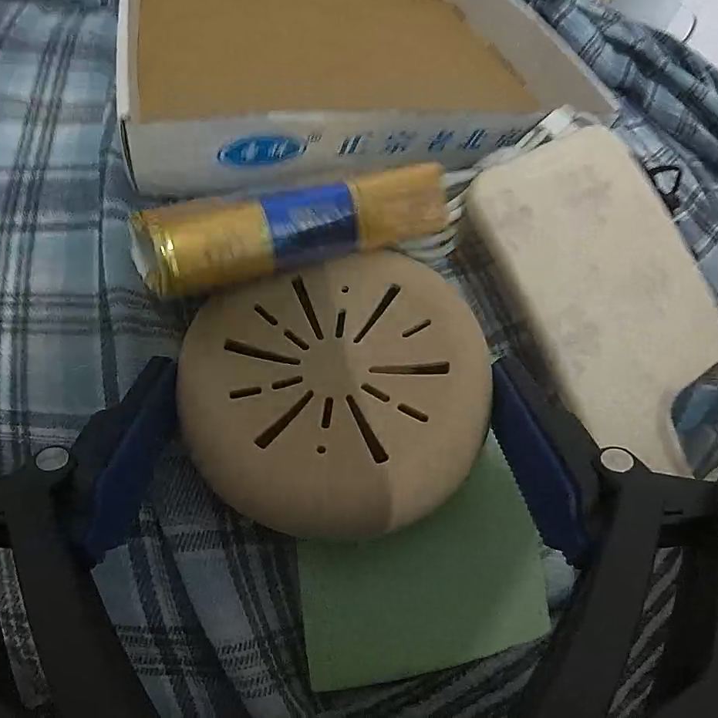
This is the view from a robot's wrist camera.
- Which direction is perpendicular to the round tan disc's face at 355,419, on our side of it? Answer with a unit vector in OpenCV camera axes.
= (0.03, -0.42, -0.91)
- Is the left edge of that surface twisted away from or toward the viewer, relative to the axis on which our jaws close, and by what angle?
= 2 deg away from the viewer
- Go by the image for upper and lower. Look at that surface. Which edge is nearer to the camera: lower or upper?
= the lower edge
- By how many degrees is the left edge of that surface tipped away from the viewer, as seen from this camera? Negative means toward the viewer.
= -1
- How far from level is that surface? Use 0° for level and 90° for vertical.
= 12 deg
